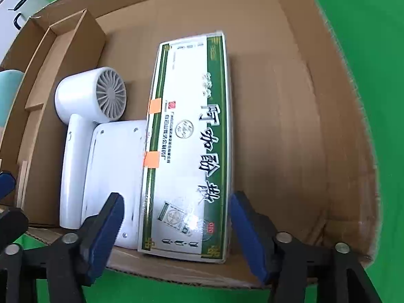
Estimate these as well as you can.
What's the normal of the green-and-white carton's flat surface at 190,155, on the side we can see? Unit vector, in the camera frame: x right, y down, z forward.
x=-0.20, y=-0.27, z=-0.94
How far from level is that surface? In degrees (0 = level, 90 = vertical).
2°.
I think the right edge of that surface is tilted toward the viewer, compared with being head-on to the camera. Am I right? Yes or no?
Yes.
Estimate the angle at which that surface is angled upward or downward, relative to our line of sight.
15° up.
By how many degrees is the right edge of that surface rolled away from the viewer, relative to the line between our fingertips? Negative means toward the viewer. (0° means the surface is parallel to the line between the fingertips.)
-18
